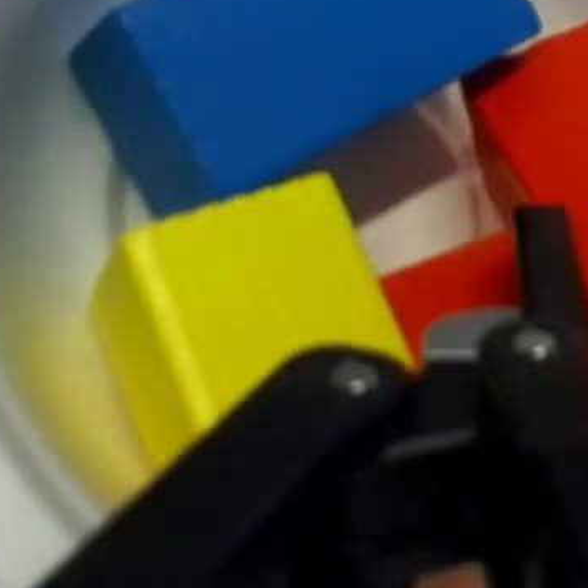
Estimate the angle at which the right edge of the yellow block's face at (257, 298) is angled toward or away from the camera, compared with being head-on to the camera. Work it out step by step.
Normal (right, down, forward): (0.27, -0.30, -0.92)
Result: 15 degrees away.
